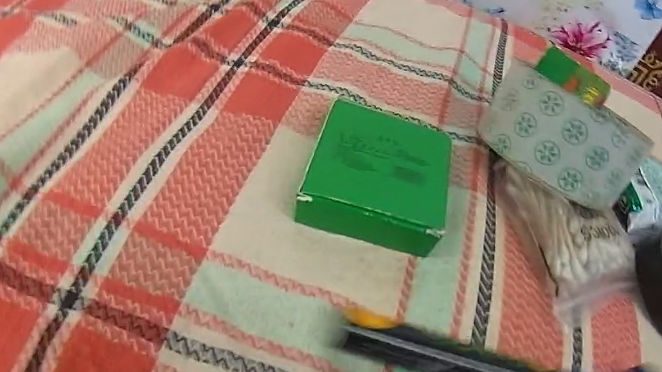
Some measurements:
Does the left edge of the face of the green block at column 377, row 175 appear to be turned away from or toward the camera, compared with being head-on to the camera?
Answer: toward
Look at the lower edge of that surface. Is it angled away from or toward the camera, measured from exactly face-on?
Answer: toward
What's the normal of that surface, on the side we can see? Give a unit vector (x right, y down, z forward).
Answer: (0.19, -0.65, -0.73)
